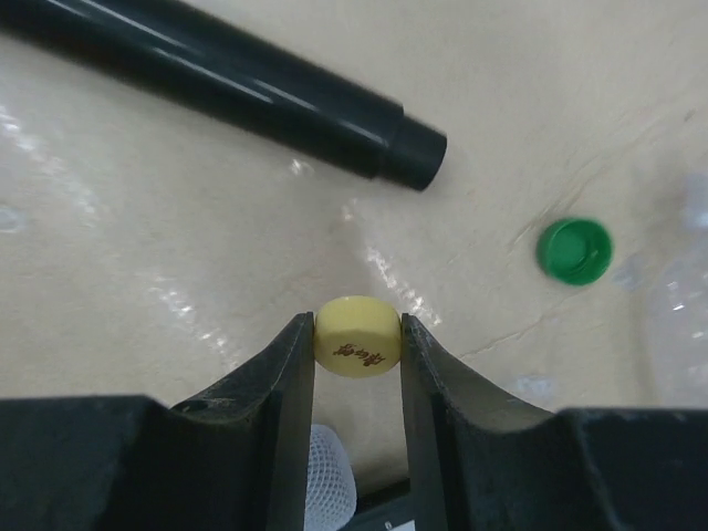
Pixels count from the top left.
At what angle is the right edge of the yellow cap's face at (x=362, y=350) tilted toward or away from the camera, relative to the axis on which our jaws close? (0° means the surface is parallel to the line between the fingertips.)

1° away

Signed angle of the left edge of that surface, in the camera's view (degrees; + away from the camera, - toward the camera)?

-1

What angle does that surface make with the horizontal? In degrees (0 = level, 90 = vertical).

35°

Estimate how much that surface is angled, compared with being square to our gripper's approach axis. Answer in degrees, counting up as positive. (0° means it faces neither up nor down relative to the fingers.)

6

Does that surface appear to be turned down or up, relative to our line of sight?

down

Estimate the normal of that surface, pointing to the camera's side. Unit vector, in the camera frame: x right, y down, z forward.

x=-0.01, y=0.69, z=-0.72

